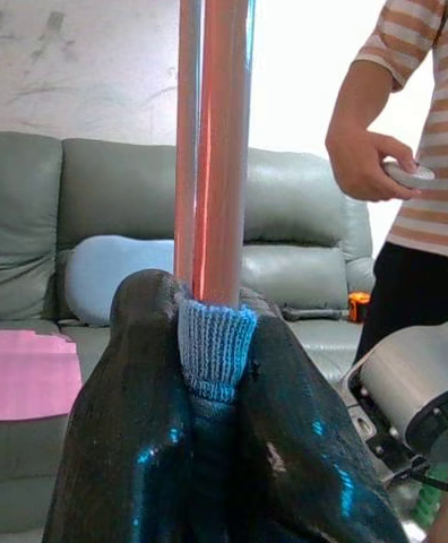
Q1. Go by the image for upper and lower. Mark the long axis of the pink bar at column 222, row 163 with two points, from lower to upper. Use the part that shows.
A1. column 213, row 304 and column 231, row 0

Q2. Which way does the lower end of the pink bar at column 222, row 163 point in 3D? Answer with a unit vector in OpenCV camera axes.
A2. [-0.06, 0.99, 0.13]

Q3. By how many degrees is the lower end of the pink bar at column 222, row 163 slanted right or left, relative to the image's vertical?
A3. left by 3°

